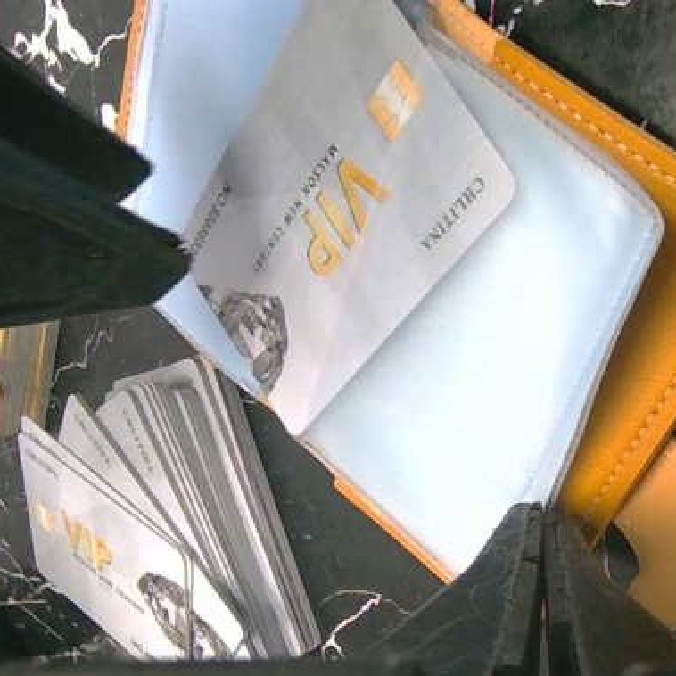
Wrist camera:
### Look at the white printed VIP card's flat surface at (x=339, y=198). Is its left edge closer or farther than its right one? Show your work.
Normal (right, down, forward): (-0.72, 0.19, -0.67)
Result: farther

